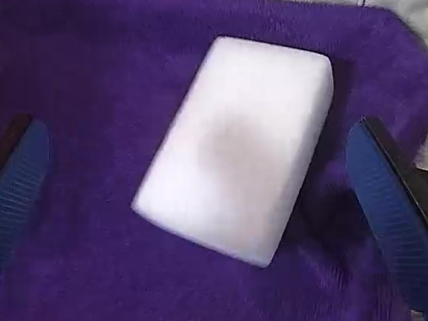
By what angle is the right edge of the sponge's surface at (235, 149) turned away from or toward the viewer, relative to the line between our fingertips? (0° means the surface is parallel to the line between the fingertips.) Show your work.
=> Normal (right, down, forward): (-0.28, -0.33, -0.90)
Line between the fingertips: (1.00, 0.00, 0.04)
Result: 18° toward.
